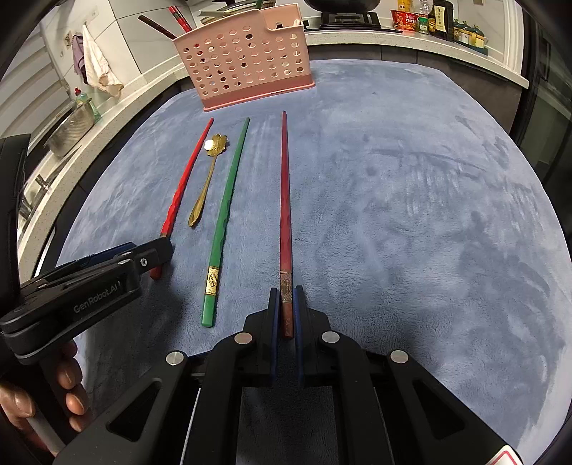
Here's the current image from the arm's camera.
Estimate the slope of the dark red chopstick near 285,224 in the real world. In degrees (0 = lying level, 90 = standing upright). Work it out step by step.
Ends: upper 284,111; lower 287,338
Axis, lower to upper (right, down, forward): [-0.01, -0.83, 0.56]
Up: [-0.20, -0.53, -0.82]
Result: 1 deg
